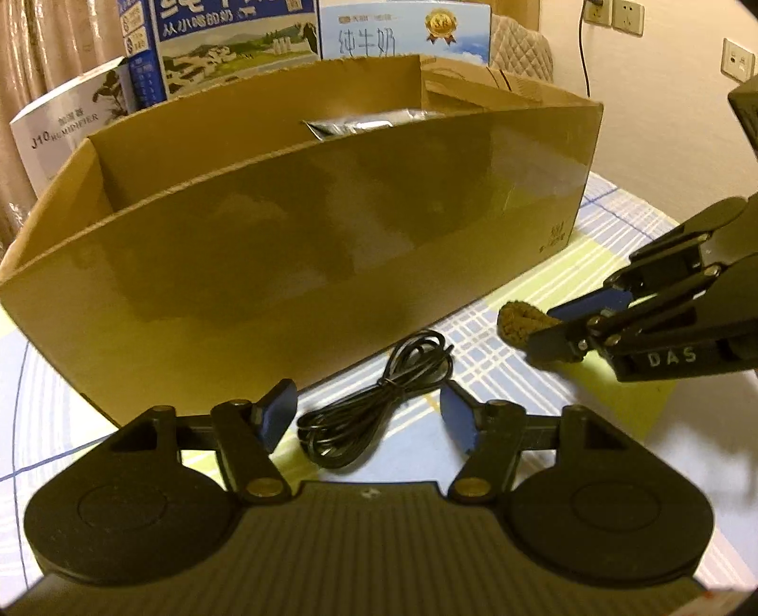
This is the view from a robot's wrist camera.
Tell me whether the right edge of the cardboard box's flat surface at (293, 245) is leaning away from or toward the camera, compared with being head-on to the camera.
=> away from the camera
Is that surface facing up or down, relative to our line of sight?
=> down
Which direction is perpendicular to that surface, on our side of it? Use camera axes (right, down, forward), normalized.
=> [0.53, 0.62, -0.58]
